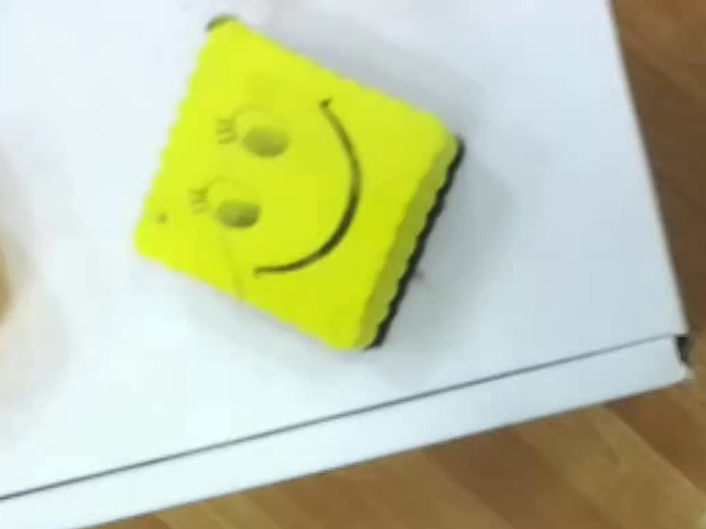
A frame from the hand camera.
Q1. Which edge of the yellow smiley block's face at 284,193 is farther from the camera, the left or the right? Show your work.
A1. Normal (right, down, forward): x=-0.29, y=-0.07, z=-0.96
Result: left

